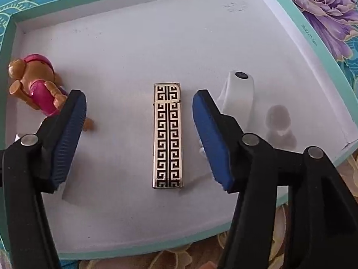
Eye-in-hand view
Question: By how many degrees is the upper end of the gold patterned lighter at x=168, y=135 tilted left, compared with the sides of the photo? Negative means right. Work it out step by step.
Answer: Ends: upper x=167, y=82; lower x=168, y=187
Result: 0

